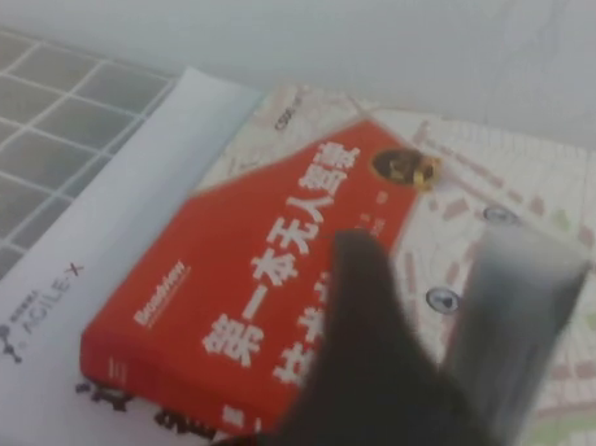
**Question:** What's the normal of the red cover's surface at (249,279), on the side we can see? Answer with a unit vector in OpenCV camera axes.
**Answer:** x=0.07, y=-0.77, z=-0.63

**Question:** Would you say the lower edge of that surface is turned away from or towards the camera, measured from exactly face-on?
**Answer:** Towards the camera.

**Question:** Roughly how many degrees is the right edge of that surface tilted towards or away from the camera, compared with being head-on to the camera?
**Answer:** Away from the camera by 3 degrees.

